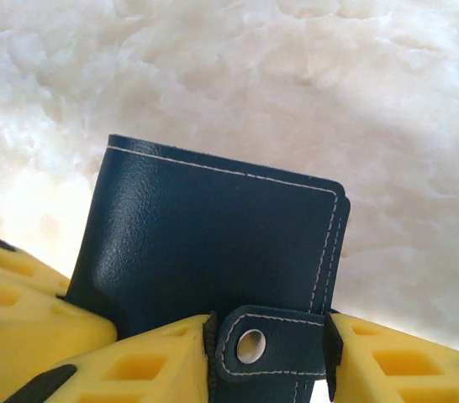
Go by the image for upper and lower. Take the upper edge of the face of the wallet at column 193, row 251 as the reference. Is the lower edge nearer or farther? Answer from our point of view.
Farther
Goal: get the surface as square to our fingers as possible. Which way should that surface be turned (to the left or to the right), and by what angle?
Turn it to the left by 12°
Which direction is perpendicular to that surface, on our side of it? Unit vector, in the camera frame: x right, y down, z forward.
x=0.09, y=0.08, z=-0.99
